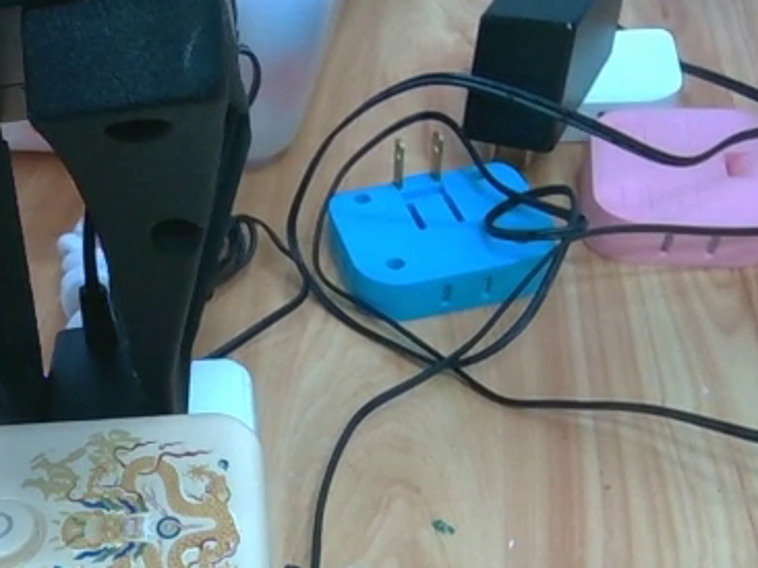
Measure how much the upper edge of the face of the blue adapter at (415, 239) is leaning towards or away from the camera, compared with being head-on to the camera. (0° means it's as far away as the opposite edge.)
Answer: Away from the camera by 51°
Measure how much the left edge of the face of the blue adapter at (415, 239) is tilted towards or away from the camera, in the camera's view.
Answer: Towards the camera by 6°
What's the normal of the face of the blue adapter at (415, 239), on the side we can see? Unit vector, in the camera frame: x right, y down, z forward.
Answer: x=0.05, y=-0.75, z=-0.66
